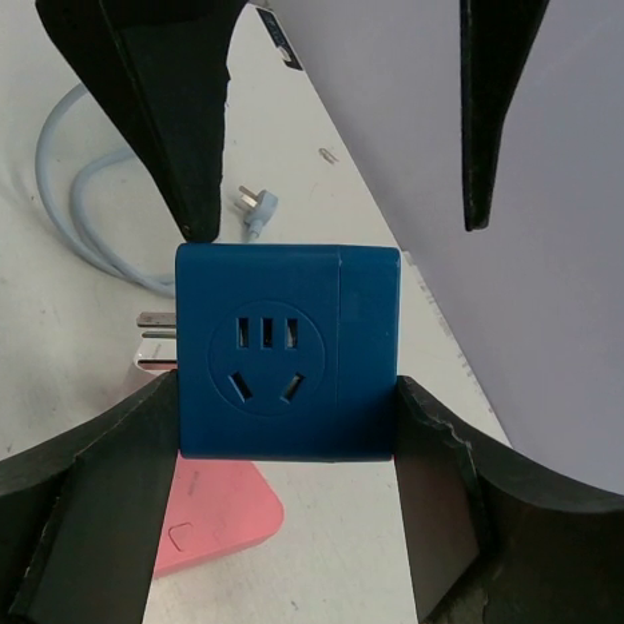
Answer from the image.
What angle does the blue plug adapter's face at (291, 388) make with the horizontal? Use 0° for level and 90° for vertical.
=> 51 degrees
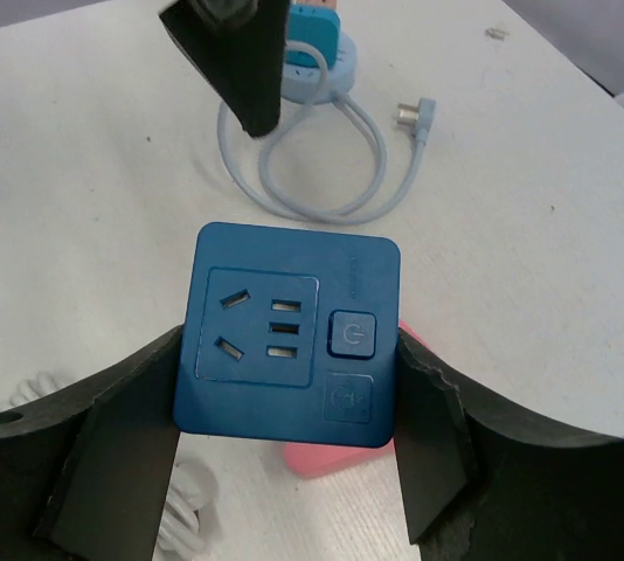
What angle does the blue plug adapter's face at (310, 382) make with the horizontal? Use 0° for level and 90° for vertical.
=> 12 degrees
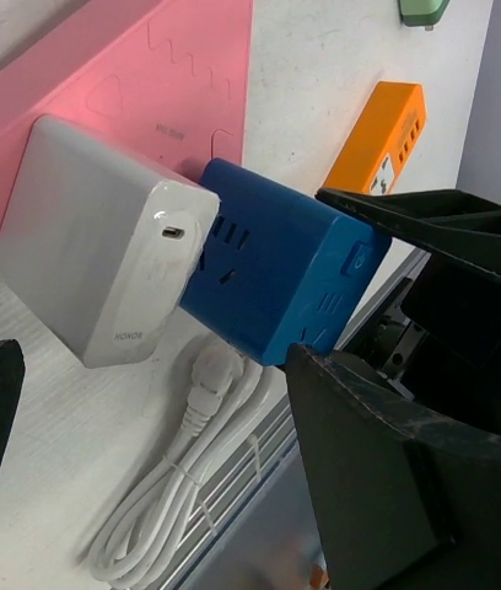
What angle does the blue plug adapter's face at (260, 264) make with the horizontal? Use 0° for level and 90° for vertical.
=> 87 degrees
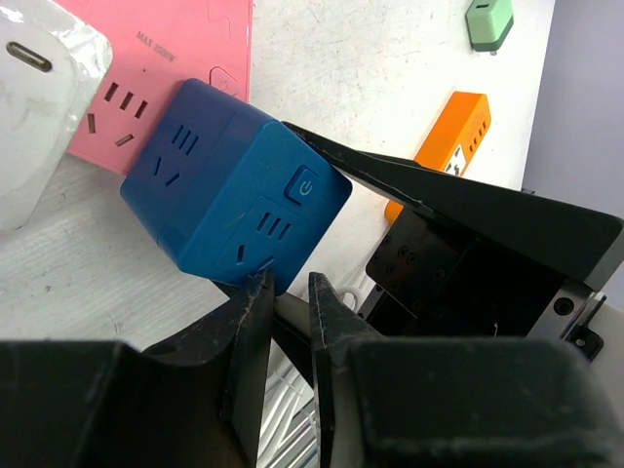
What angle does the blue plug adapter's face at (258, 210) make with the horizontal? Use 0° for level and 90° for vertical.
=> 7 degrees
